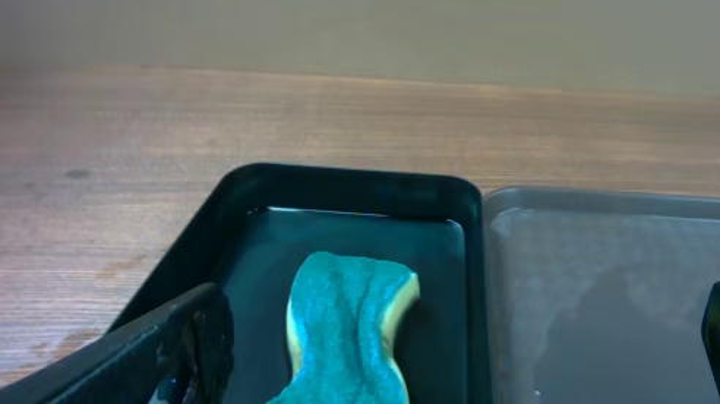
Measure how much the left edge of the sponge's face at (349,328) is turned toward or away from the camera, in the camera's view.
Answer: away from the camera by 6°
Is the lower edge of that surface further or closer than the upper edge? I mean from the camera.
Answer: closer
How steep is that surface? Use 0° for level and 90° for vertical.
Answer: 2°
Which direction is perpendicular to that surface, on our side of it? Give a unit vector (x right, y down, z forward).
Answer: [-0.05, -0.78, -0.62]
